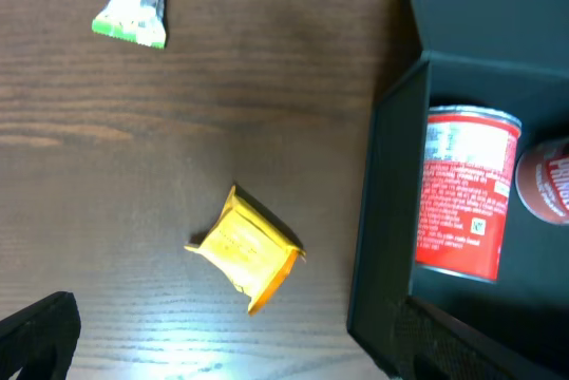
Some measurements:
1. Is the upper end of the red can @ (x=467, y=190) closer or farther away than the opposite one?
Farther away
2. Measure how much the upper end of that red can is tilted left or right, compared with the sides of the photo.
Right by 5°
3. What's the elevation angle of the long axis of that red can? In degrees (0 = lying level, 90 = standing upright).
2°
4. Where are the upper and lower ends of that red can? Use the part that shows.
(x=474, y=104) and (x=459, y=275)
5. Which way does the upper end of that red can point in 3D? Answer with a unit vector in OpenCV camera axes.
x=0.16, y=-0.98, z=0.15
